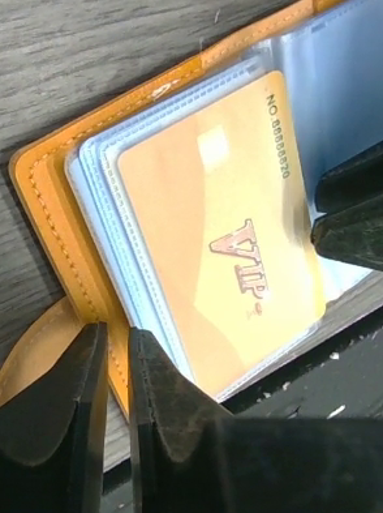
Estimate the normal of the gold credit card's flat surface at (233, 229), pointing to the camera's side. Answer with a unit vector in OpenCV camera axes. x=0.59, y=0.26, z=-0.76
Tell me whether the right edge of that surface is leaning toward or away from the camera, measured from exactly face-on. Away.
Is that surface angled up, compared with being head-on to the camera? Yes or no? No.
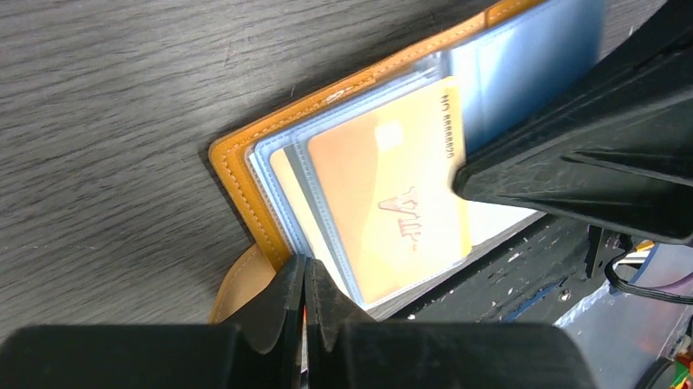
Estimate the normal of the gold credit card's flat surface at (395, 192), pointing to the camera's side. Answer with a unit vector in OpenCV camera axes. x=0.40, y=0.42, z=-0.81
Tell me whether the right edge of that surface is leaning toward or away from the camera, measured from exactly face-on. Away.
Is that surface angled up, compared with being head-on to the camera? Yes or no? No.
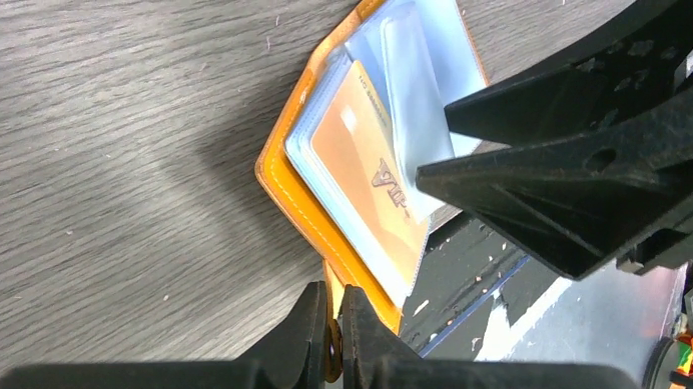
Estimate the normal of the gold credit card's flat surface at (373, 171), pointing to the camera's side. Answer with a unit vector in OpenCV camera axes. x=0.81, y=-0.13, z=-0.57
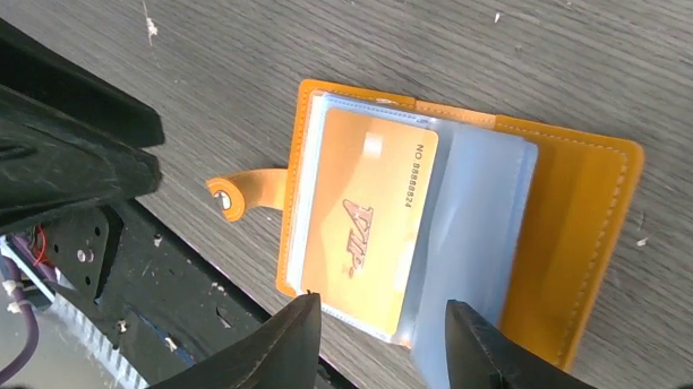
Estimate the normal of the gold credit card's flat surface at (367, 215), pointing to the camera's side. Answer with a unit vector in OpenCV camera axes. x=-0.61, y=0.07, z=-0.79
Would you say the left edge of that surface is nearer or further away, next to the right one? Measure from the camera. Further away.
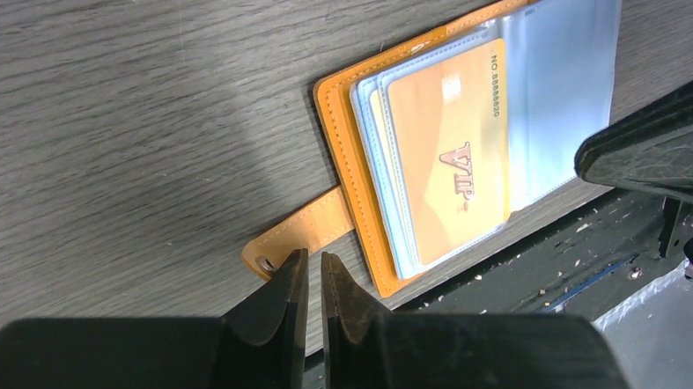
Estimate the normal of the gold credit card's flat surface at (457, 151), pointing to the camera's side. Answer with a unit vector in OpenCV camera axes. x=0.46, y=0.32, z=-0.83
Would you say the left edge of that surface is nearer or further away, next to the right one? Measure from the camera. Nearer.
